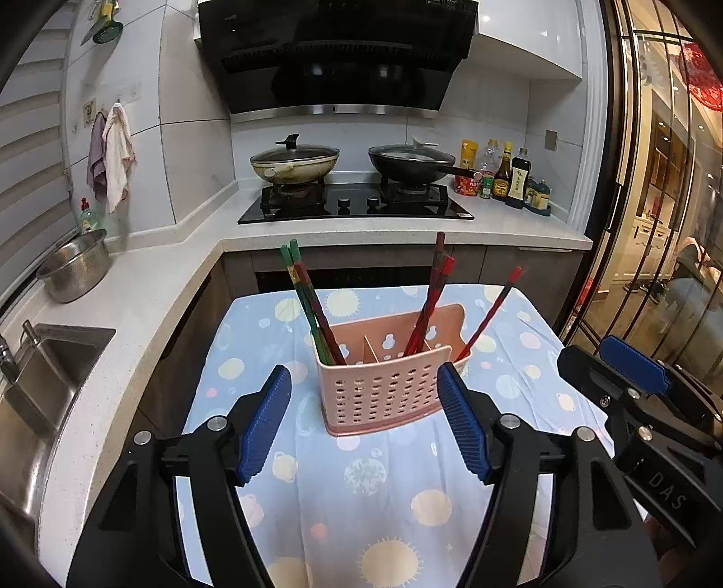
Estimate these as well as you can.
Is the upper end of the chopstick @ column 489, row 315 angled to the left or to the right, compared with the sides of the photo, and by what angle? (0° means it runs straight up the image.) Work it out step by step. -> Ends: upper column 519, row 266; lower column 456, row 362
Result: to the right by 33°
